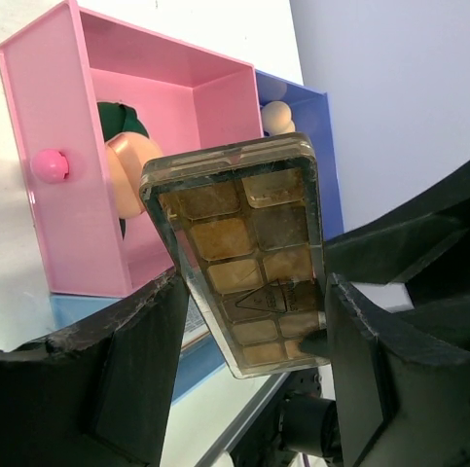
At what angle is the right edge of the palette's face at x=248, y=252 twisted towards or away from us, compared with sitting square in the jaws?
away by 3°
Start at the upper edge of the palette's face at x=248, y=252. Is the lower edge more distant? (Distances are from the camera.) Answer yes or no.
yes
